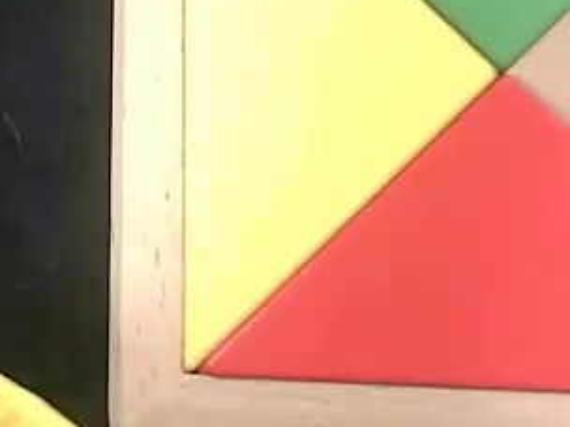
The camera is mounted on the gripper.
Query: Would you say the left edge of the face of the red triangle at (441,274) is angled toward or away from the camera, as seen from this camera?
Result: toward the camera
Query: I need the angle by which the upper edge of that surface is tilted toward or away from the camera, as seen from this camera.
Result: away from the camera by 2 deg
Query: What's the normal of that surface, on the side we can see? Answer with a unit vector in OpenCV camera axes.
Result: [0.33, -0.10, -0.94]
